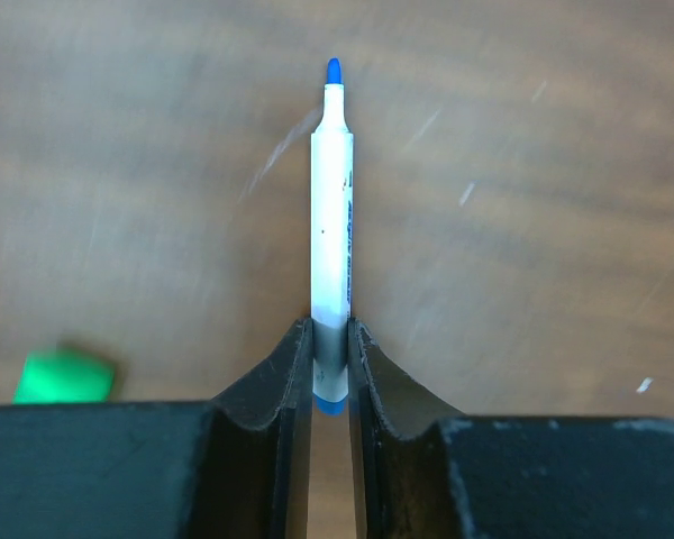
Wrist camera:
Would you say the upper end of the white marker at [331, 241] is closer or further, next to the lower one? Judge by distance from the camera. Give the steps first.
Ends: upper [333, 58]; lower [329, 413]
Axis, lower to upper (right, down, forward): [0.01, -0.98, -0.20]
Result: closer

